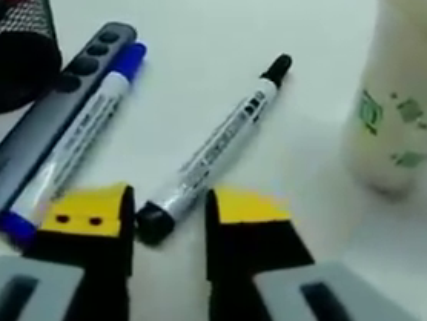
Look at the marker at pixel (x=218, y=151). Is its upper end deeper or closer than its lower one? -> Deeper.
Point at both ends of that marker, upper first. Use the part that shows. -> (x=290, y=57) and (x=138, y=237)
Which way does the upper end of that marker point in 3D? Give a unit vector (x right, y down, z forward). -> (0.54, -0.66, 0.52)
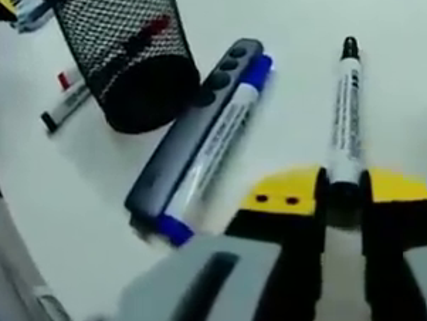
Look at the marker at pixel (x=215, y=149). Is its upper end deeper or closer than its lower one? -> Deeper.
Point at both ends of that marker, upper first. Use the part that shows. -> (x=269, y=57) and (x=167, y=241)
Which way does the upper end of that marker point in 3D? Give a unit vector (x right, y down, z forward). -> (0.45, -0.80, 0.39)
